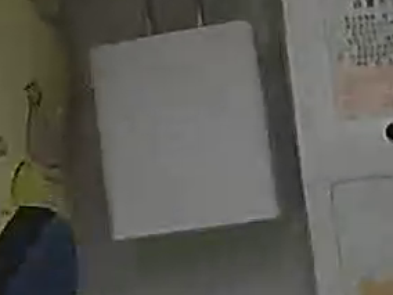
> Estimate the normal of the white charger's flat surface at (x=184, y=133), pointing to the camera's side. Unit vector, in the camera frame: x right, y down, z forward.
x=-0.19, y=-0.12, z=-0.97
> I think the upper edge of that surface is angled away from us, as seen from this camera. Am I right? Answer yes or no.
Yes.
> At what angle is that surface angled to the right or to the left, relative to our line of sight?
12° left.
